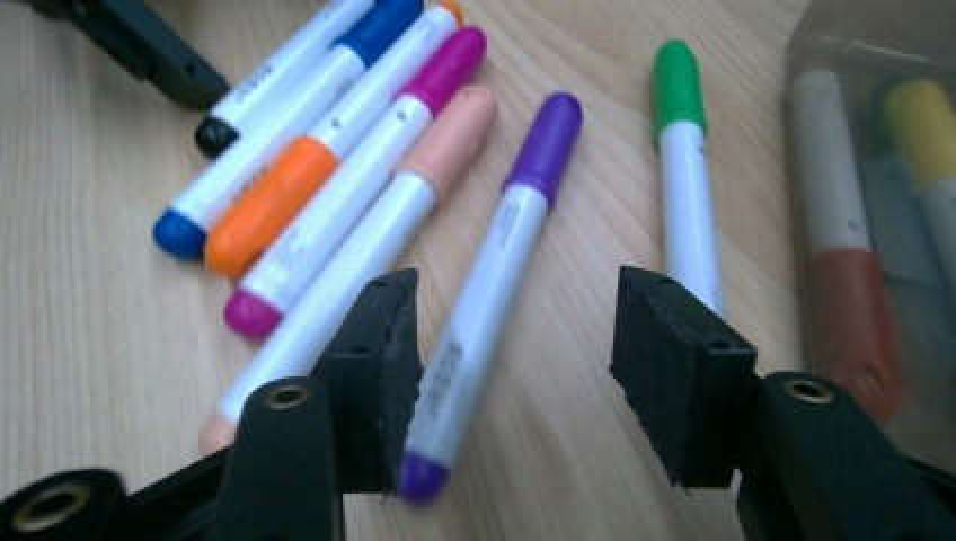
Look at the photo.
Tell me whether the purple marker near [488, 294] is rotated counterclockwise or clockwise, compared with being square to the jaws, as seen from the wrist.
clockwise
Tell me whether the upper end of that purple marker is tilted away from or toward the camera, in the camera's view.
away from the camera
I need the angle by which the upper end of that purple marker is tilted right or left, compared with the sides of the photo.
right by 21 degrees
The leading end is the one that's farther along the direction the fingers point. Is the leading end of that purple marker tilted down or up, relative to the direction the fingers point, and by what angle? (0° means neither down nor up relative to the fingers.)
up by 44 degrees
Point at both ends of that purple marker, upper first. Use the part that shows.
[566, 93] and [408, 500]
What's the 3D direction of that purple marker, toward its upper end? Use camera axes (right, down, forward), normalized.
[0.34, -0.83, 0.45]
